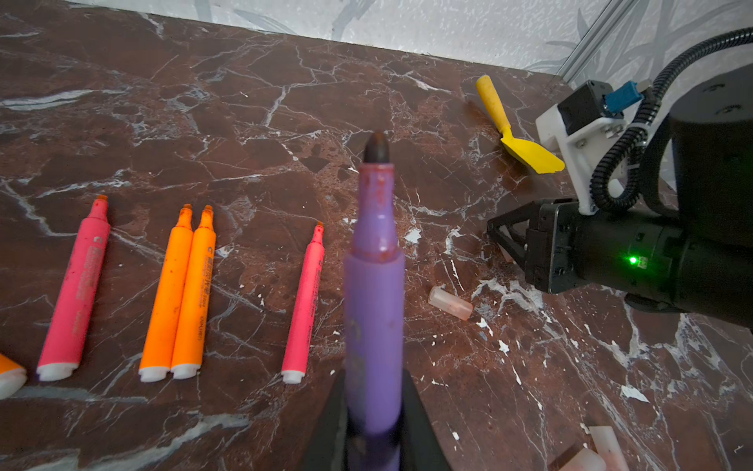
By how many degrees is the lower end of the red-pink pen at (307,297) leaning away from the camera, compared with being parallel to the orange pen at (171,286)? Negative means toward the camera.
0
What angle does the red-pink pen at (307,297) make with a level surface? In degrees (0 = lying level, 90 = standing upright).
0°.
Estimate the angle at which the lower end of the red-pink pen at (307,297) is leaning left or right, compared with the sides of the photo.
Left by 10°.
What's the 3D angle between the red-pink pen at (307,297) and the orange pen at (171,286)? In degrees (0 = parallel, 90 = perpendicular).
13°.
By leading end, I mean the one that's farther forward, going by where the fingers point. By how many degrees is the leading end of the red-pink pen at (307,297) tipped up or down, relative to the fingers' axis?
Up by 29°.
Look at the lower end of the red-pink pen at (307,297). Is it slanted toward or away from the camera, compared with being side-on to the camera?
Toward.
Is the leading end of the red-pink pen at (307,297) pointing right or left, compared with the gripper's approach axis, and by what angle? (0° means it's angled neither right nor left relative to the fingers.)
Right by 3°.
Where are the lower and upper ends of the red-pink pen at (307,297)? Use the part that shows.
(292,384) and (320,221)
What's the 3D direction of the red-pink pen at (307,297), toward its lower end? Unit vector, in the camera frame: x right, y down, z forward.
x=-0.03, y=0.83, z=-0.56
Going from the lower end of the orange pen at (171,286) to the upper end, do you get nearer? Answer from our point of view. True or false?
False.
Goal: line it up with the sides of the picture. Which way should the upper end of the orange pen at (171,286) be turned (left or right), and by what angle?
Turn it left by 12°.
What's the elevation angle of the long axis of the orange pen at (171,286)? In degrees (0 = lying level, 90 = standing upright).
0°.
